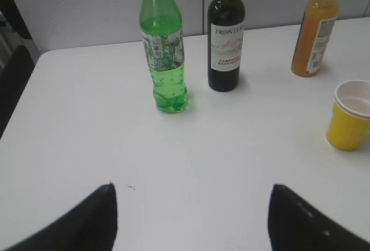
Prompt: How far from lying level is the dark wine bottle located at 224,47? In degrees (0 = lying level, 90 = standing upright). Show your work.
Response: Ends: upper 225,0; lower 222,91
Axis, lower to upper (right, down, forward): [-0.08, -0.64, -0.77]
Up: [-0.04, -0.70, -0.72]
Result: 85°.

